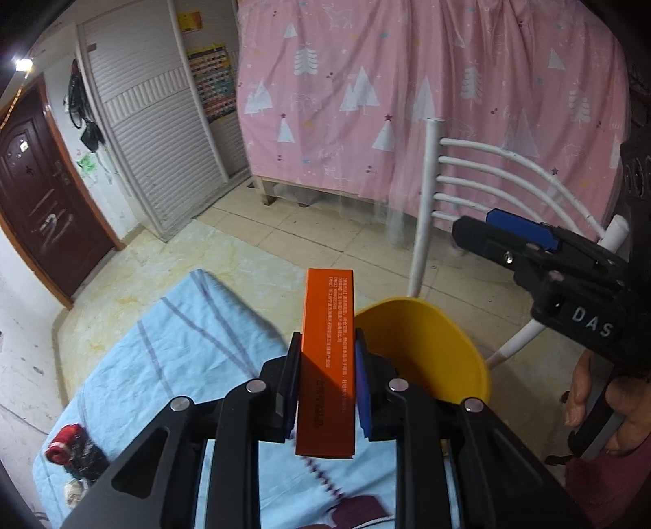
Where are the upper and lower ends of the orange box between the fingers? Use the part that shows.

(331, 268) and (322, 458)

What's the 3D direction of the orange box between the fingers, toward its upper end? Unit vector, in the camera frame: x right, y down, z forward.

(0.04, -0.76, 0.64)

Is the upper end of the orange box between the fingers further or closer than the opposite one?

further

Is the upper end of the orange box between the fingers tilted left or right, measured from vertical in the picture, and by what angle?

right by 2 degrees

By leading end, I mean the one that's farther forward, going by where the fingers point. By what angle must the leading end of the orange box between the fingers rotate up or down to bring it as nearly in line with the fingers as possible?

turn it down by 38 degrees

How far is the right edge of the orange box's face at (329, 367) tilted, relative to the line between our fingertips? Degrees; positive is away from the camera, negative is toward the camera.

-2

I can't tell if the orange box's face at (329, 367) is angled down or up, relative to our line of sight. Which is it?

up

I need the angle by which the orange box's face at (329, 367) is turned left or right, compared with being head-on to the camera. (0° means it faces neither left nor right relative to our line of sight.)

left by 1 degree

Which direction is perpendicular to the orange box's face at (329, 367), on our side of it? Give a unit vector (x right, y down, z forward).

(-0.03, -0.64, -0.76)

